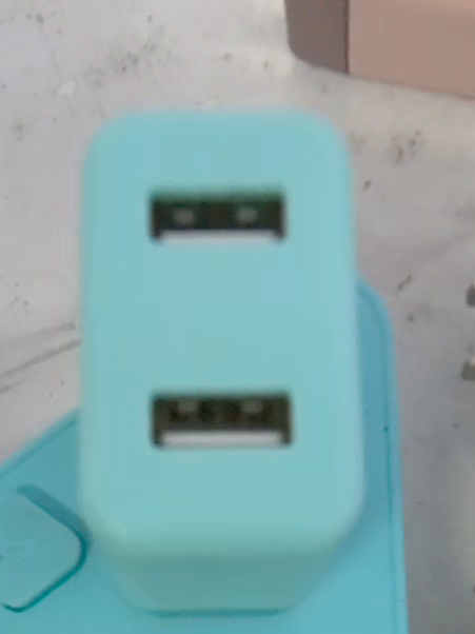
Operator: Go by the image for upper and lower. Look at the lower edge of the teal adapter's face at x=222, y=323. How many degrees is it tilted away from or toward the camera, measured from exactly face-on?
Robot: 28° toward the camera
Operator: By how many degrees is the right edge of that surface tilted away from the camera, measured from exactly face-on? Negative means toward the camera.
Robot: -1
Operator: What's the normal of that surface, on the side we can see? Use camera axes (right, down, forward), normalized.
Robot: [0.00, -0.47, -0.88]
